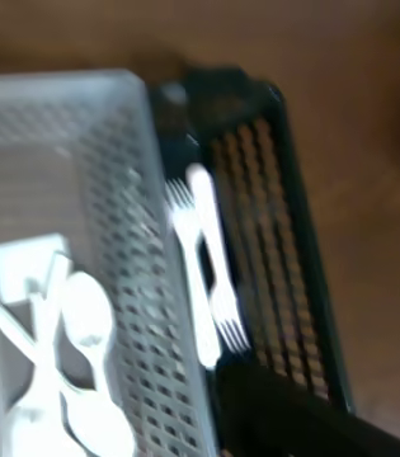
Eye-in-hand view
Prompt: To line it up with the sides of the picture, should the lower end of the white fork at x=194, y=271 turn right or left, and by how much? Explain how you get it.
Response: Ends: lower x=211, y=368; upper x=178, y=179
Result: Turn it left by 10 degrees

